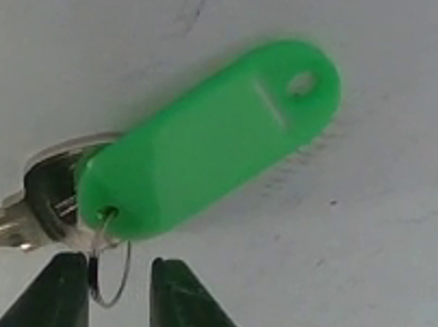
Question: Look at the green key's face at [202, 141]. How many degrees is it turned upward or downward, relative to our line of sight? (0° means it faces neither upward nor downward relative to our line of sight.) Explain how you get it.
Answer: Normal (right, down, forward): [0.26, 0.62, -0.74]
Result: 38 deg downward

